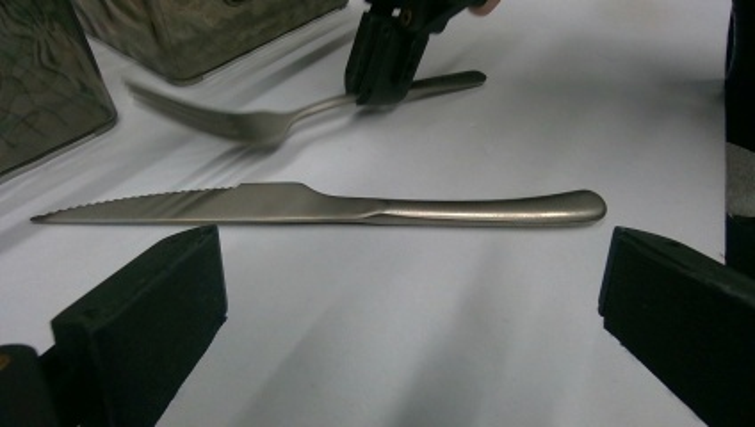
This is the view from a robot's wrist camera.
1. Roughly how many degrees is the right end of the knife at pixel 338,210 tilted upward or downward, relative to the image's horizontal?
Downward by 1 degree
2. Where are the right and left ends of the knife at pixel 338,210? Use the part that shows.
604,213 and 32,205
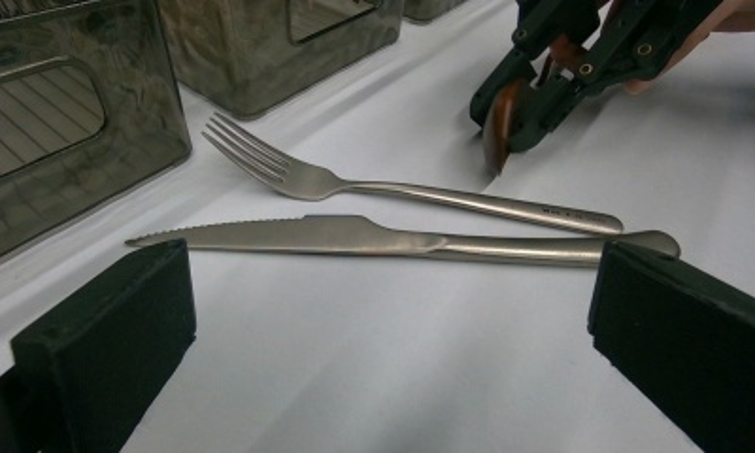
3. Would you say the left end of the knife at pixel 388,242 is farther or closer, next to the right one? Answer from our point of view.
Closer
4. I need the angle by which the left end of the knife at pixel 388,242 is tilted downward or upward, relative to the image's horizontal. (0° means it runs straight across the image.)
Upward by 3 degrees
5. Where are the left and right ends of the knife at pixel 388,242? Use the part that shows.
128,230 and 678,255
